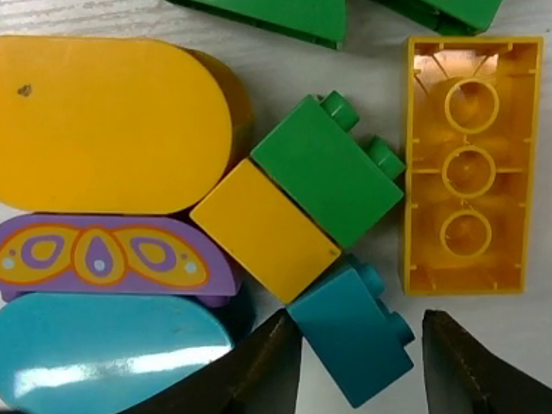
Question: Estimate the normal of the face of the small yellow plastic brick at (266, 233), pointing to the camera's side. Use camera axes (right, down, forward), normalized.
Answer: x=-0.14, y=0.24, z=-0.96

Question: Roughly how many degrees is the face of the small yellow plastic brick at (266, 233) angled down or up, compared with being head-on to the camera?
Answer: Down by 17°

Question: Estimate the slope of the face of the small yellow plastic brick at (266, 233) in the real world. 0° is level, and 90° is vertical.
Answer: 3°

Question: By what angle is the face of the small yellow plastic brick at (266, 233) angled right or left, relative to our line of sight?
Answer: Left by 9°

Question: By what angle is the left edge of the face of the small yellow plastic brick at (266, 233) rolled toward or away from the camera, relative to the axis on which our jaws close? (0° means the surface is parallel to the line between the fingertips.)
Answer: Toward by 1°

